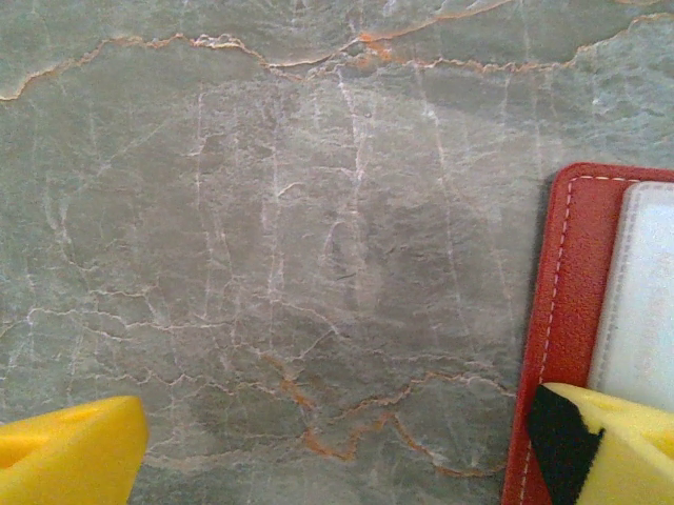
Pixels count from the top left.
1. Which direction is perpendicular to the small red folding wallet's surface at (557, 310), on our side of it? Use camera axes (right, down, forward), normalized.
x=-0.13, y=0.03, z=-0.99
